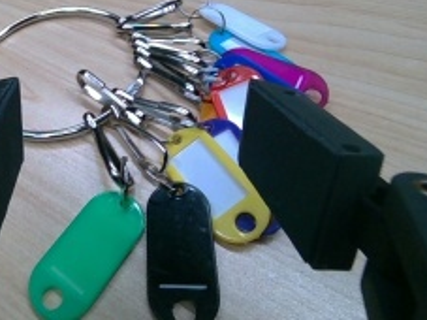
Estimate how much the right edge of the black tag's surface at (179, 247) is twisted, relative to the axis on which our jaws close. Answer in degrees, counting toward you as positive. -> 7
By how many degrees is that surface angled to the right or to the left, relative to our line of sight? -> 3° to the right.
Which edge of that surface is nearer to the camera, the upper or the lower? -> The lower edge.
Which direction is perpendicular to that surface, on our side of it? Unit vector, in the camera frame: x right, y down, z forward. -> (0.10, -0.51, -0.86)
